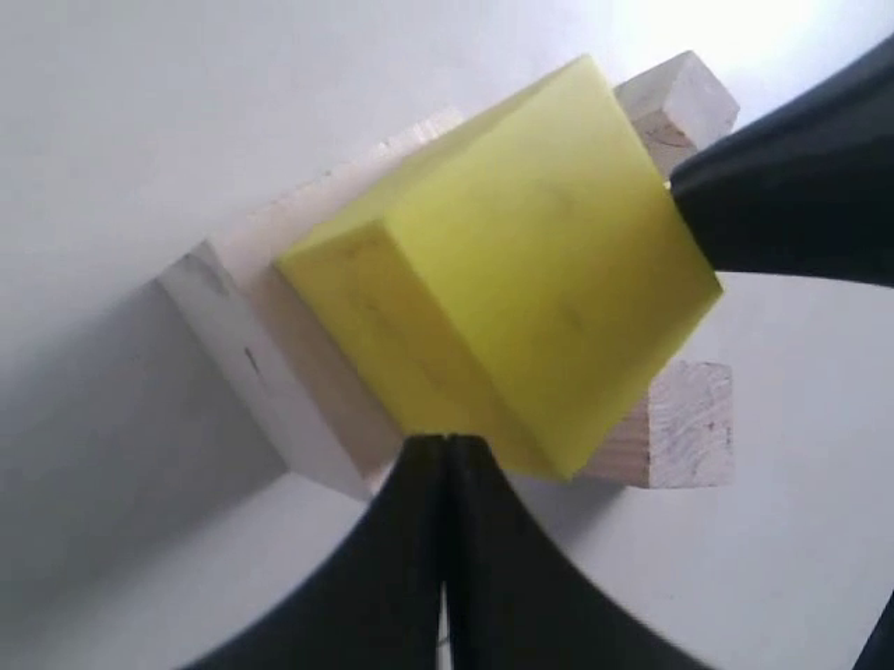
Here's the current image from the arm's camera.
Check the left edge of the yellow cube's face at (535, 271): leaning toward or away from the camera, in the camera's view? Toward the camera
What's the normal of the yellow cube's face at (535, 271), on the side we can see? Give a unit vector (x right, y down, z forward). (0.50, -0.06, -0.87)
